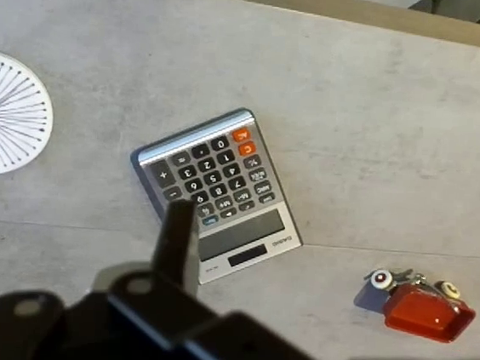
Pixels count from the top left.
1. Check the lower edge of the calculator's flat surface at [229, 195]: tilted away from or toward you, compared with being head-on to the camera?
Away
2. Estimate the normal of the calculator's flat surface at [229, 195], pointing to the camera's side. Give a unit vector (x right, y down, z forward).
x=0.17, y=0.50, z=-0.85
